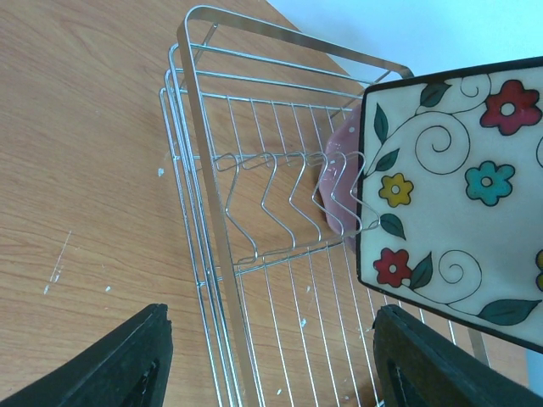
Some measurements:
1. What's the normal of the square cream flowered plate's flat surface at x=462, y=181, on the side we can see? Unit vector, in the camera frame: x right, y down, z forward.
[-0.74, 0.13, -0.65]
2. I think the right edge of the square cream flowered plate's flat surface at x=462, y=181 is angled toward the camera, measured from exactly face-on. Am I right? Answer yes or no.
yes
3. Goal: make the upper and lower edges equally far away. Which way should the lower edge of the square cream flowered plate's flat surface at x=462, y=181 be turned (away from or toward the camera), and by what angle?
turn it 5° toward the camera
